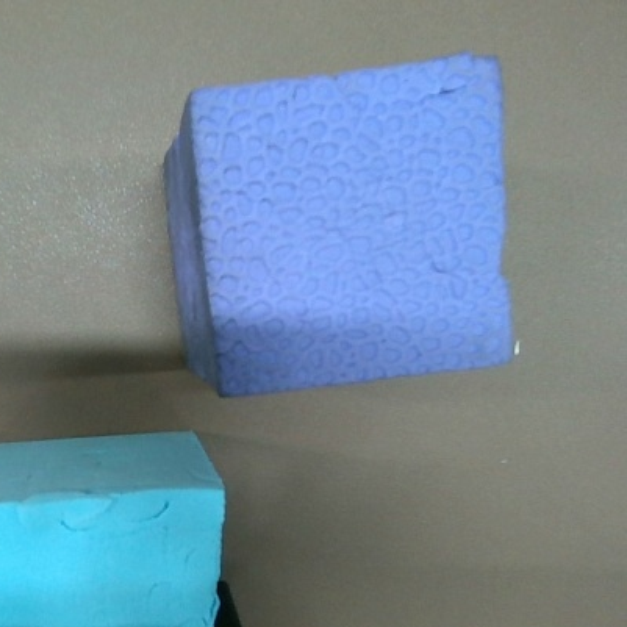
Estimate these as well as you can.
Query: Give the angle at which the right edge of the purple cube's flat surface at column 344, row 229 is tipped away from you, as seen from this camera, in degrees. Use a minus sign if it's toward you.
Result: 16
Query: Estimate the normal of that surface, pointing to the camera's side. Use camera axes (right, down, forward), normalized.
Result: x=0.24, y=0.02, z=-0.97
